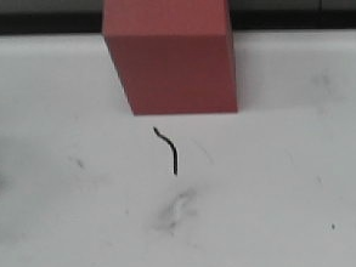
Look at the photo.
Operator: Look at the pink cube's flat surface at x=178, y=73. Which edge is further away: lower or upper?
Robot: The lower edge.
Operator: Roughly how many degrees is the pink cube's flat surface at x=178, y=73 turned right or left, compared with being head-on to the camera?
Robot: 2 deg left.
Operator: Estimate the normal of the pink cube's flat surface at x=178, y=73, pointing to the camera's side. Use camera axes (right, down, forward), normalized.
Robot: x=-0.01, y=0.80, z=-0.59
